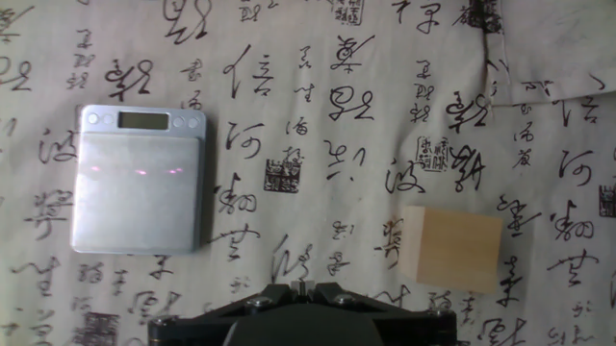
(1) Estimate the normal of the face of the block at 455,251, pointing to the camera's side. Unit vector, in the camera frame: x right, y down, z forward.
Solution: [0.02, -0.06, -1.00]
